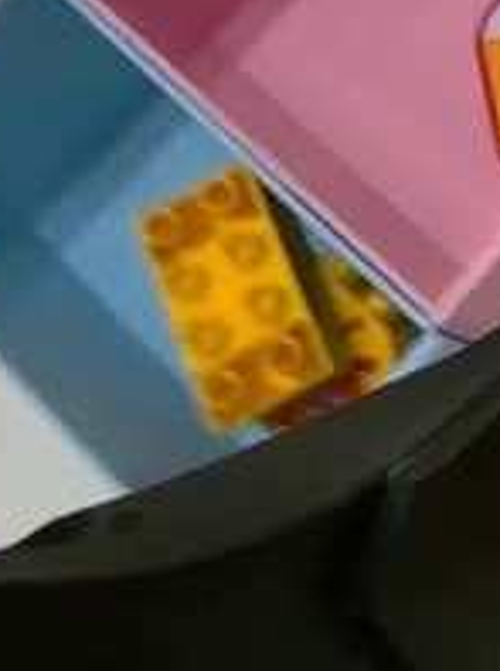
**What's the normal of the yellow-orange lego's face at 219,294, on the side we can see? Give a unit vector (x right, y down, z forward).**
x=-0.51, y=-0.19, z=-0.84

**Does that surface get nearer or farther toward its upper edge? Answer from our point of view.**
Farther.

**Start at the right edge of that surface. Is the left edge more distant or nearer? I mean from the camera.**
More distant.

